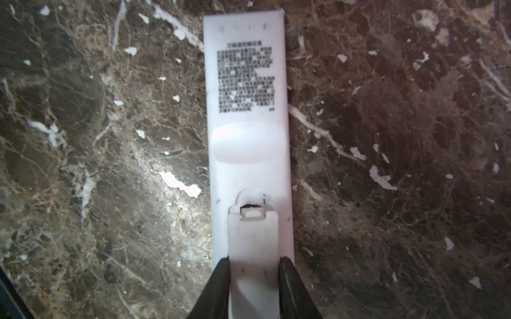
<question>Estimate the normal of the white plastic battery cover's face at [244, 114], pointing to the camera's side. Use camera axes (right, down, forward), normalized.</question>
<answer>(-0.01, -0.05, -1.00)</answer>
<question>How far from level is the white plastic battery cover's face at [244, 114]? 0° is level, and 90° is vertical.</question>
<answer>1 degree</answer>
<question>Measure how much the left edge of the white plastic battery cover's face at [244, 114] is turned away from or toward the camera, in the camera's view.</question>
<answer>4 degrees away</answer>
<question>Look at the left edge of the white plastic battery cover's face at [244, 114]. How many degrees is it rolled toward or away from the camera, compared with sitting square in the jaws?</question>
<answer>2 degrees away</answer>
